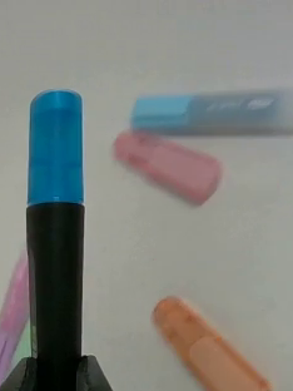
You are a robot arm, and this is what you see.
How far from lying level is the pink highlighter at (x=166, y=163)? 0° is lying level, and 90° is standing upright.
0°.
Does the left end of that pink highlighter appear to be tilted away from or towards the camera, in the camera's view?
Away from the camera.
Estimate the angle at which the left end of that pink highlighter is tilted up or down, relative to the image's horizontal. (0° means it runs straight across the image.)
26° up.
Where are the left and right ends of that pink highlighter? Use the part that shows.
(x=116, y=138) and (x=216, y=188)
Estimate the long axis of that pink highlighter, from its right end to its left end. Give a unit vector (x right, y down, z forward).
[-0.72, -0.40, 0.57]
